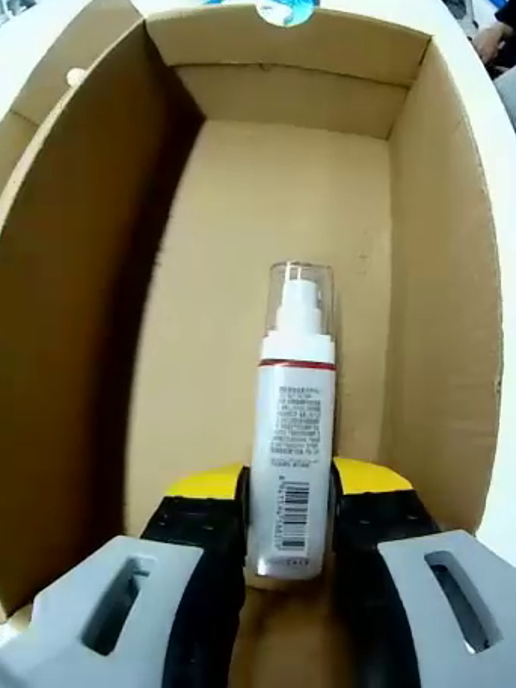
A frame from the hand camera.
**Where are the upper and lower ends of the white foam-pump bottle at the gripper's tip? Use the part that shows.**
x=303, y=262 and x=283, y=579

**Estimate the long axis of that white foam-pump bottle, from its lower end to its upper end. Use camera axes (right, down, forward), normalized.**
(0.09, -0.96, 0.27)

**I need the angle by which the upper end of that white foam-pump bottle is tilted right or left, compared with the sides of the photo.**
right by 3 degrees

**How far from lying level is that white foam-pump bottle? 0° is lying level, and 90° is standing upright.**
9 degrees

